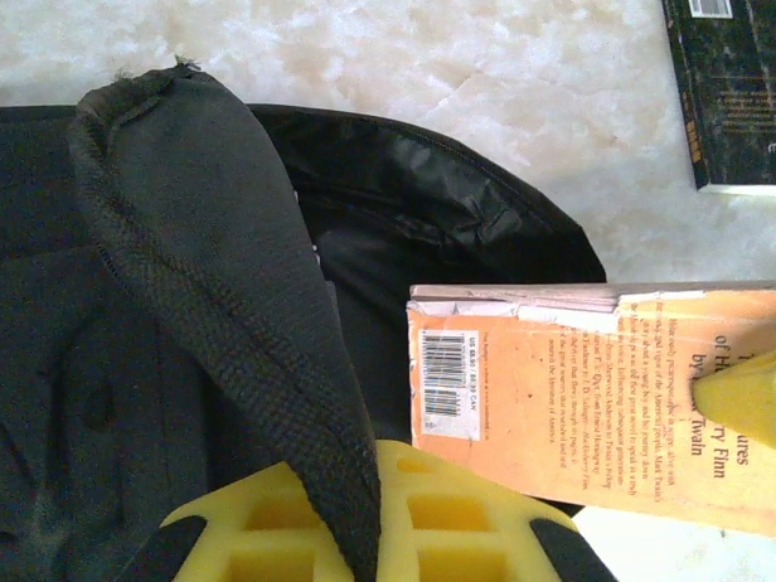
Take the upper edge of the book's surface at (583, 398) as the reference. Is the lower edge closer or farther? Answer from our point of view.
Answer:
farther
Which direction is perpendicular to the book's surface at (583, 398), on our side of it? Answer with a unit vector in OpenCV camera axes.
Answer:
x=-0.40, y=0.14, z=-0.91
